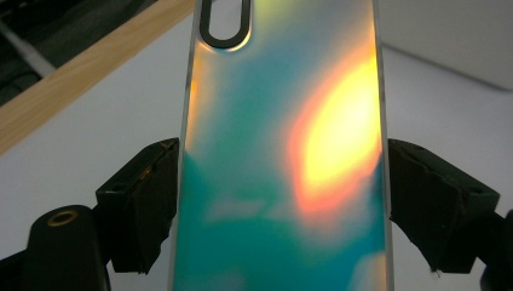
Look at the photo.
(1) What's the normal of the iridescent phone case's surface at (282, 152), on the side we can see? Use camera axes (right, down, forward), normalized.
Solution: [-0.01, -0.19, -0.98]
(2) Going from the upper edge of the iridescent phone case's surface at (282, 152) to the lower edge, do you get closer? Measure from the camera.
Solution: Yes.
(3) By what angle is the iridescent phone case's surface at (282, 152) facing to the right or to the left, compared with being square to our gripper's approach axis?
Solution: Left by 1°.
